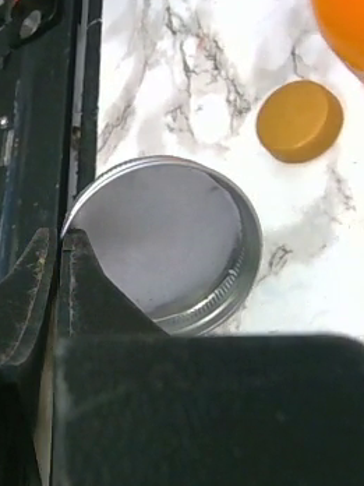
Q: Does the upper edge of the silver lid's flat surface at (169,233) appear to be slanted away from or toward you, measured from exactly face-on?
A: toward
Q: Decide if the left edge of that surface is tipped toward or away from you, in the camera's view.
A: toward
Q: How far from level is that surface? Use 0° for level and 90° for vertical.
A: 72°
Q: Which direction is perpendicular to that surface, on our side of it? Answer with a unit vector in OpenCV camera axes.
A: (0.33, 0.45, -0.83)
